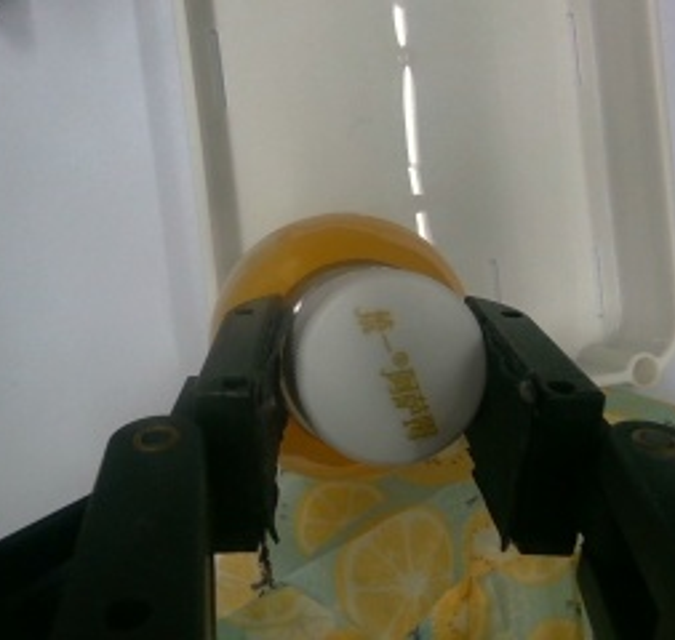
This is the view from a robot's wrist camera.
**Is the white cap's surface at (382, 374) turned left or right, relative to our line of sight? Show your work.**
Normal (right, down, forward): [0.10, -0.03, -0.99]
Result: Right.

